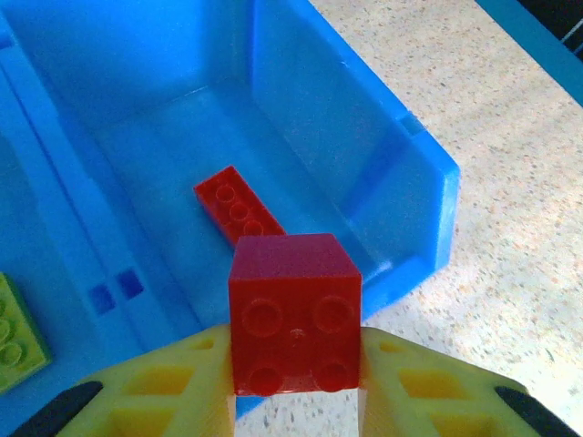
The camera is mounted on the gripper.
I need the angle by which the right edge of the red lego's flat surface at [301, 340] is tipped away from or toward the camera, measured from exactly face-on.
away from the camera by 5 degrees
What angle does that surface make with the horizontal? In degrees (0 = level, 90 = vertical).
27 degrees
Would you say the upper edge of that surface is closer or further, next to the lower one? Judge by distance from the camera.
closer
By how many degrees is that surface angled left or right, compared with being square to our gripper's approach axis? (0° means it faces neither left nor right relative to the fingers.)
right by 5 degrees
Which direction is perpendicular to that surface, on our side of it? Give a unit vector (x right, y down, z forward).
x=0.05, y=0.09, z=-0.99
